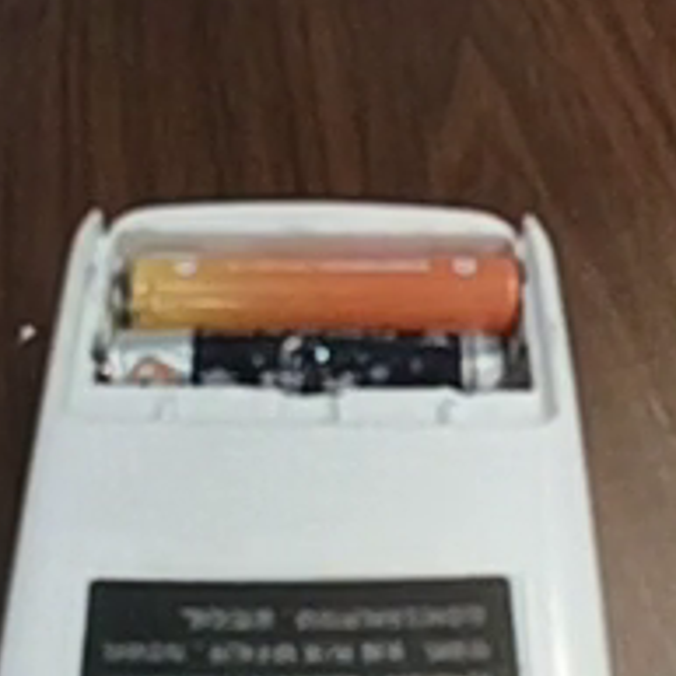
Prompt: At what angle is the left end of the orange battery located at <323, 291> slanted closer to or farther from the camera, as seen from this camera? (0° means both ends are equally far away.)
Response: Closer to the camera by 2°

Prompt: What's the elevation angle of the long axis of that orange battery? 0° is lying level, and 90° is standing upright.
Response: 3°

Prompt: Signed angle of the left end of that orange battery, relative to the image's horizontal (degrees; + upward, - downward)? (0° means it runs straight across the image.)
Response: 0

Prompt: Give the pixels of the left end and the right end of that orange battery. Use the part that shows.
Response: <127, 291> and <520, 292>

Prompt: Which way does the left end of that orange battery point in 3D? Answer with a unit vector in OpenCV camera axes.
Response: x=-1.00, y=0.00, z=-0.04

